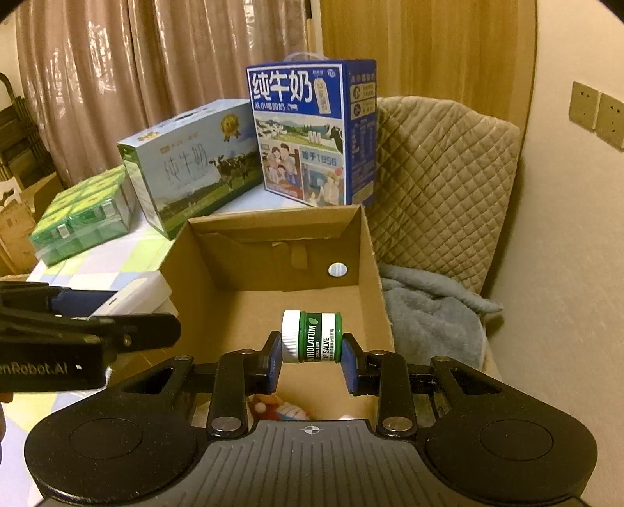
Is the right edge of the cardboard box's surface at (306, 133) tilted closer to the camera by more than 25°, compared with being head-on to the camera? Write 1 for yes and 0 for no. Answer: 1
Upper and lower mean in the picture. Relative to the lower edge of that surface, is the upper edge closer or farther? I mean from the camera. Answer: closer
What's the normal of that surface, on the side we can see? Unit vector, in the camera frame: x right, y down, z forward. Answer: (-0.63, 0.54, -0.56)
